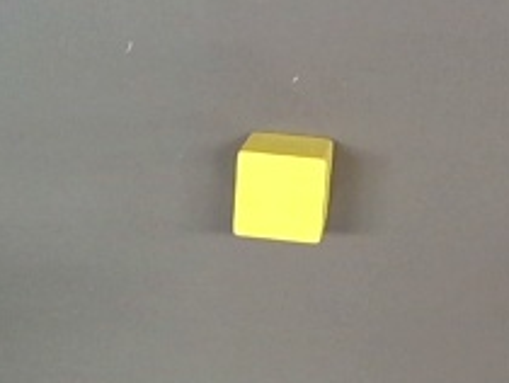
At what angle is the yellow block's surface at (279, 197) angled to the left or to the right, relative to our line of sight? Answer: left by 8°
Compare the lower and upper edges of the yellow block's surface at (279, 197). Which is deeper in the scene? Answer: lower
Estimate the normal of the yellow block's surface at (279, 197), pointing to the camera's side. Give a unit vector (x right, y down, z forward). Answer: (-0.17, 0.28, -0.95)
